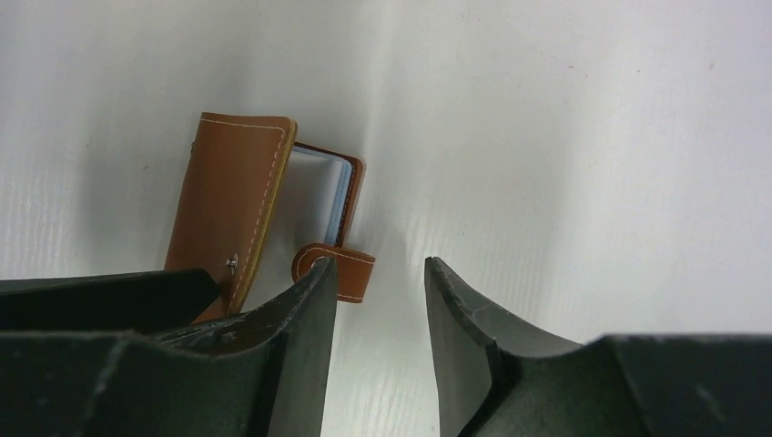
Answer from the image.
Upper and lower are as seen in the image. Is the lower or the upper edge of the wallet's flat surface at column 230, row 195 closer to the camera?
the lower edge

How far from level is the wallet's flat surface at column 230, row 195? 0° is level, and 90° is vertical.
54°

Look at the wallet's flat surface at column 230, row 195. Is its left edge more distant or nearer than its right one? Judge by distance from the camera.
more distant

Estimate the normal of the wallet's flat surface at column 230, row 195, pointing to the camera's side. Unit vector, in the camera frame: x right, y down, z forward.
x=-0.72, y=-0.15, z=-0.67

